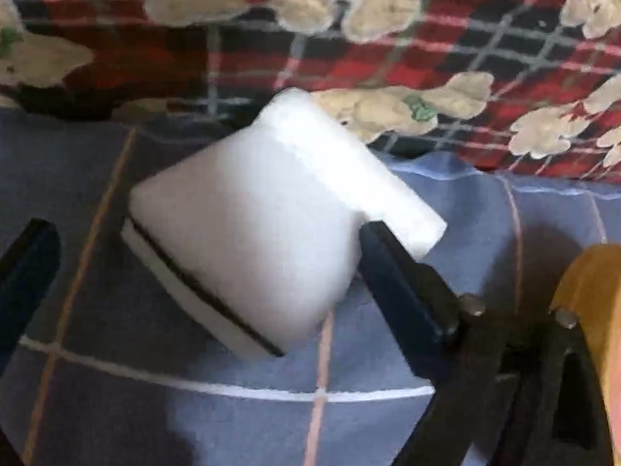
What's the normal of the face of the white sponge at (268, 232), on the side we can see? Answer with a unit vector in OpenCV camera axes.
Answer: (0.39, -0.31, -0.87)
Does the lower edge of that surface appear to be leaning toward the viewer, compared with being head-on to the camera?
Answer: Yes
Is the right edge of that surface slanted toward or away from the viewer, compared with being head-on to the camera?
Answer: Away
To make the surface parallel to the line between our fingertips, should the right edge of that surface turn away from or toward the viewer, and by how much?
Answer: Turn it toward the viewer by 8°
